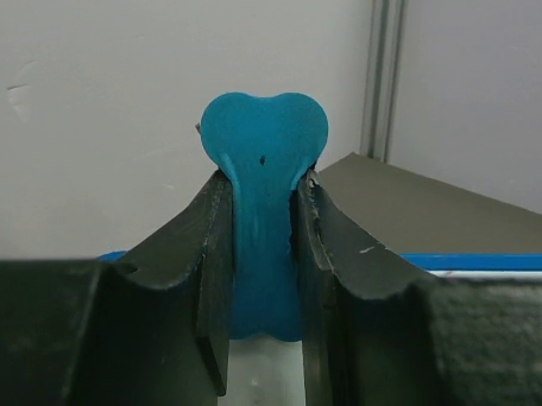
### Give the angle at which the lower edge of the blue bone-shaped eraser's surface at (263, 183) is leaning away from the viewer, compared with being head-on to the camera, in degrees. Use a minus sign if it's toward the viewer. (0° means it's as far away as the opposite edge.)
-4

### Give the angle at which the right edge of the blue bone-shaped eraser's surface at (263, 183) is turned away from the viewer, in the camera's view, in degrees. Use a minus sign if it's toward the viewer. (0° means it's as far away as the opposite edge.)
0

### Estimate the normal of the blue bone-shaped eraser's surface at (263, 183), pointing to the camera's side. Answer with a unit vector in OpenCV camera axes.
[0.01, -0.03, -1.00]

